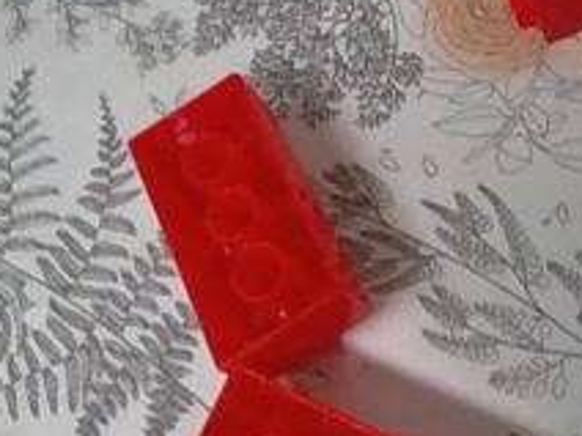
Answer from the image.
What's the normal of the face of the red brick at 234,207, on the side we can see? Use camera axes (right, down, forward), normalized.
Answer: x=-0.31, y=-0.31, z=-0.90
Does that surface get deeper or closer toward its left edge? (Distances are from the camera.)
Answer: deeper
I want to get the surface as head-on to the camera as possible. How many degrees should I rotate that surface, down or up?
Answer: turn it 20 degrees down
